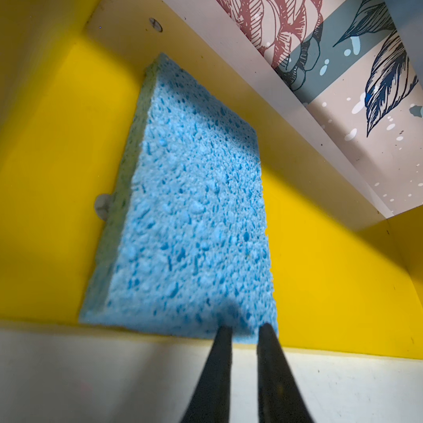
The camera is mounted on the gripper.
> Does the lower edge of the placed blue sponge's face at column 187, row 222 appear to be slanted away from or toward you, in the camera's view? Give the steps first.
Normal (right, down, forward): [0.66, -0.34, -0.67]
Result: toward me
